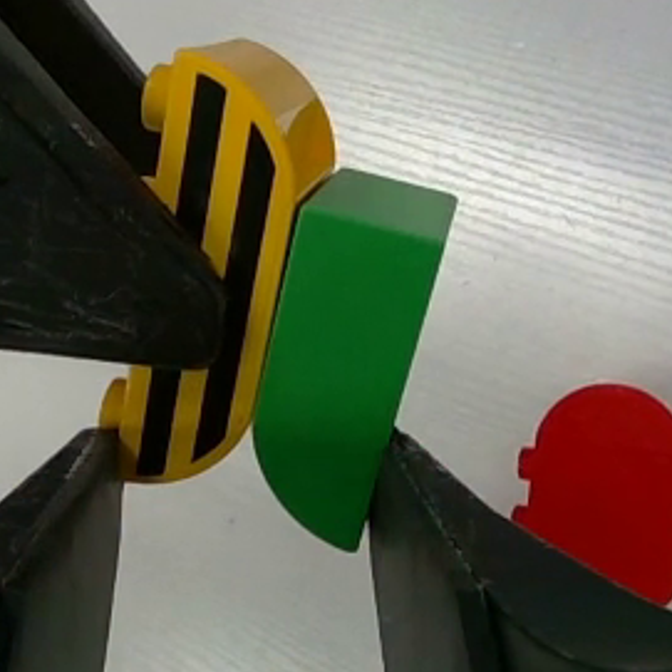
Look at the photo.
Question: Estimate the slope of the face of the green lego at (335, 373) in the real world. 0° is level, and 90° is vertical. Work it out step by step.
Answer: Normal (right, down, forward): [-0.08, 0.32, -0.94]
Up: [-0.38, -0.18, -0.91]
Result: 34 deg

